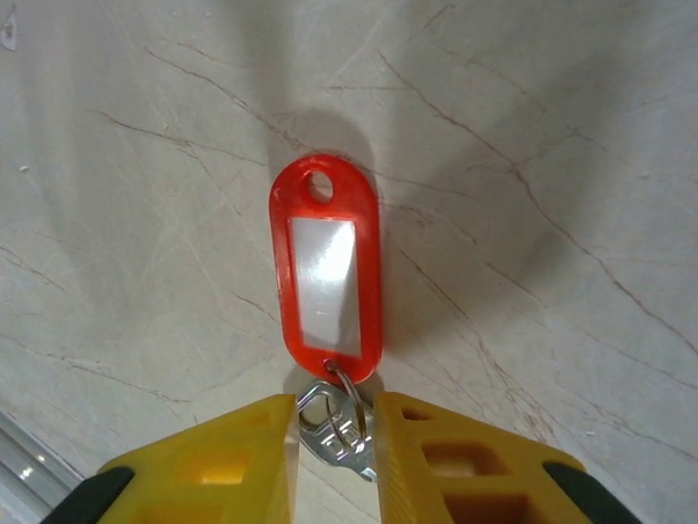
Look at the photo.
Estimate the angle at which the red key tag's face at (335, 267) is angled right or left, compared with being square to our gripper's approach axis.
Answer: 28° left
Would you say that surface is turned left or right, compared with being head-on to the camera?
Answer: Left
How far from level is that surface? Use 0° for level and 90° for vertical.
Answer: 3°
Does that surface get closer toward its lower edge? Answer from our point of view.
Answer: No
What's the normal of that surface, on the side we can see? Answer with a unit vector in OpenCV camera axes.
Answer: (-0.44, 0.40, -0.80)
